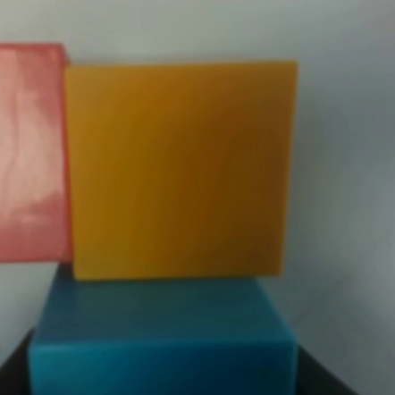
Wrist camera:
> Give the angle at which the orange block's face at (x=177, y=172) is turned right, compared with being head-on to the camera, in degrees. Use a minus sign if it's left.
7
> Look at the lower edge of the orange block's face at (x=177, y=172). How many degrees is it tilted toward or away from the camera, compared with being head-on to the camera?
3° away
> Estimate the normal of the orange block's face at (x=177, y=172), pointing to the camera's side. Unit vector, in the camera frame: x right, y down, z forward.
[0.16, 0.10, -0.98]
